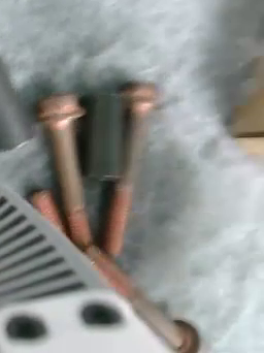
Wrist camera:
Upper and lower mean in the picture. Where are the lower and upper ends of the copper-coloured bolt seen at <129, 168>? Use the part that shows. <111, 255> and <147, 83>
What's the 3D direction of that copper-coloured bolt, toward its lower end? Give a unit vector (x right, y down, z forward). [-0.22, 0.97, -0.04]
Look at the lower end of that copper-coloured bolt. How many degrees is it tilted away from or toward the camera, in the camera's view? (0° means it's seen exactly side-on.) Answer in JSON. {"direction": "toward", "degrees": 3}
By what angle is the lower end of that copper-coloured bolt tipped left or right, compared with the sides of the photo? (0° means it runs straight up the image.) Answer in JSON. {"direction": "left", "degrees": 12}
